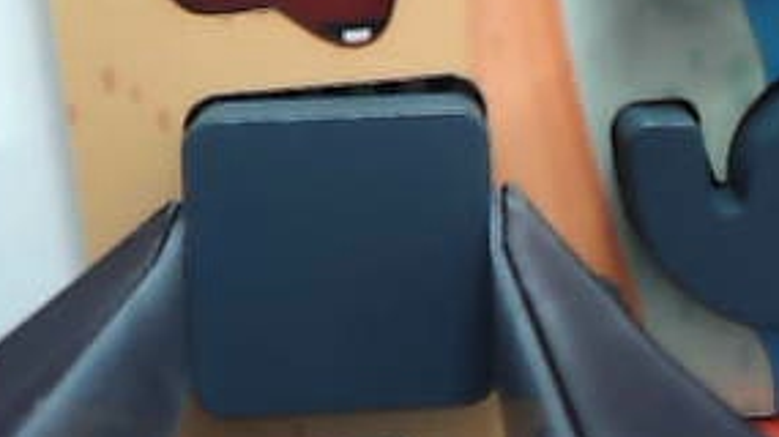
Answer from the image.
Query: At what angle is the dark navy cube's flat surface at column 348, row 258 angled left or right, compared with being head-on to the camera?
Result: Left by 2°.
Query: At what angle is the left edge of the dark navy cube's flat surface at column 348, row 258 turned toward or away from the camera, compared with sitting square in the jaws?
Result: Away by 1°.
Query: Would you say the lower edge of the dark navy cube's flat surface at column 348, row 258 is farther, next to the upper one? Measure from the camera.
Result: Yes.
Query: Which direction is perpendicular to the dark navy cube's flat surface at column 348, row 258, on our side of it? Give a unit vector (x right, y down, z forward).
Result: (-0.01, 0.26, -0.97)
